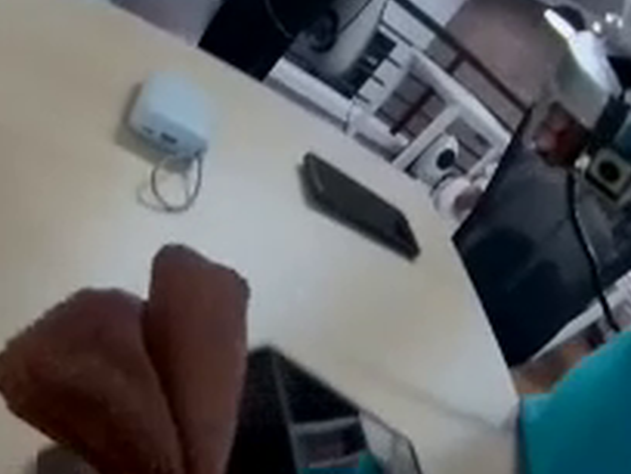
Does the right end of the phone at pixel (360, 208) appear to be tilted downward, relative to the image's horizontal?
yes
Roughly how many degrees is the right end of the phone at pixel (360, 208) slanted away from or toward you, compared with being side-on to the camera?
27 degrees away from me
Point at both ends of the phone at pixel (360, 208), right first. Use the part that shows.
(422, 250) and (298, 168)
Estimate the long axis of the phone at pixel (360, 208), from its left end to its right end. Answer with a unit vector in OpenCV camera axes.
(0.78, 0.48, 0.41)
